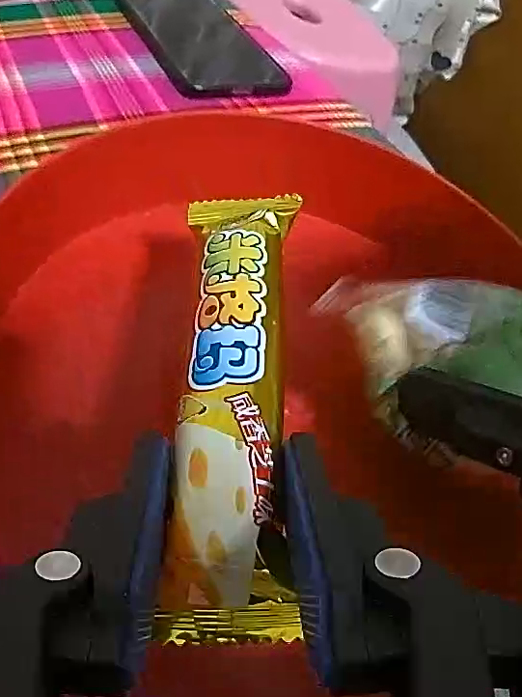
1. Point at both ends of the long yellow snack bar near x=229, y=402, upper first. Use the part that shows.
x=252, y=190 and x=205, y=613
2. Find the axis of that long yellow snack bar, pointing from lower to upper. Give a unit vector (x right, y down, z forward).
[0.06, -0.81, 0.58]
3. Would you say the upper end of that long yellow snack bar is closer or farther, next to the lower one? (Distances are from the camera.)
farther
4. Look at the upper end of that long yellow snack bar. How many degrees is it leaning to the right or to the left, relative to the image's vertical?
right by 6°
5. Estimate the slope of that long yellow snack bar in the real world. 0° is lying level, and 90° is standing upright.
2°
